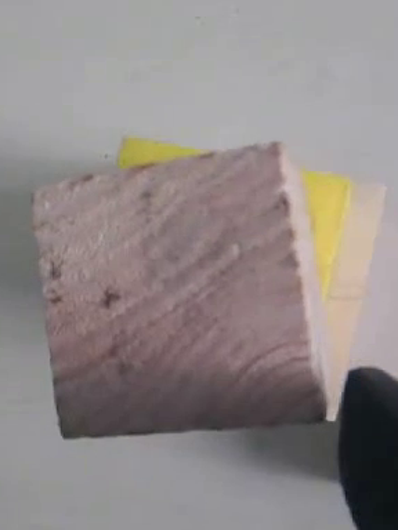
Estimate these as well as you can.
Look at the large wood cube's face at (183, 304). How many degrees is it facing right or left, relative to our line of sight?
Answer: 13° left.
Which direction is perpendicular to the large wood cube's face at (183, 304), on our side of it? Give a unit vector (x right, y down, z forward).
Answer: x=-0.21, y=-0.03, z=-0.98
